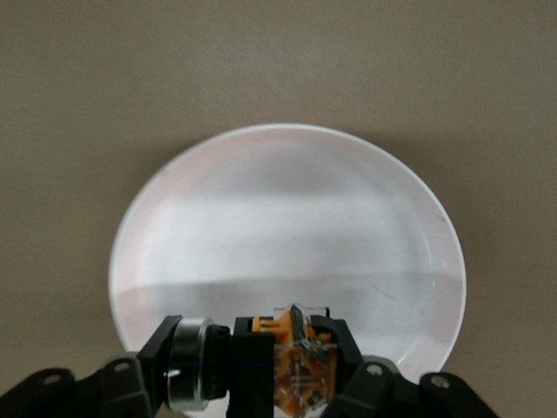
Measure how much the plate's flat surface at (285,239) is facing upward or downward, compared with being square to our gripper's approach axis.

Downward by 9 degrees

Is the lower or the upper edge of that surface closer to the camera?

The upper edge

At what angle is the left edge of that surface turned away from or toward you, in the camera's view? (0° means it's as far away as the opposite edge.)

Away from me by 1 degree

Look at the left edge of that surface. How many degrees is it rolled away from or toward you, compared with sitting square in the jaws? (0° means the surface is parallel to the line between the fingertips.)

Away from me by 3 degrees

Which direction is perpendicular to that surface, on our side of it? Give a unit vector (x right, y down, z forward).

(-0.04, 0.26, -0.97)

